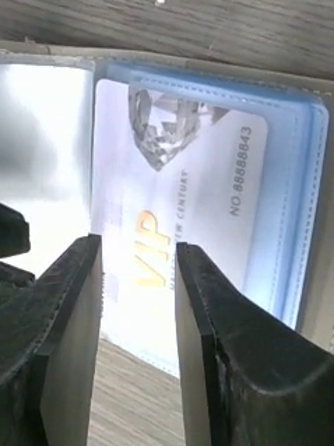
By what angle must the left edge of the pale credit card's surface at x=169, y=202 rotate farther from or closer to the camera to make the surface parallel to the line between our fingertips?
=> Turn it 33 degrees closer to the camera
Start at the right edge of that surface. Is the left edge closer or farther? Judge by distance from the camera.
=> Farther
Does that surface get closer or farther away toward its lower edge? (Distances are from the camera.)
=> Farther away
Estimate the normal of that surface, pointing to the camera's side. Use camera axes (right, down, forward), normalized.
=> [-0.52, 0.37, -0.77]
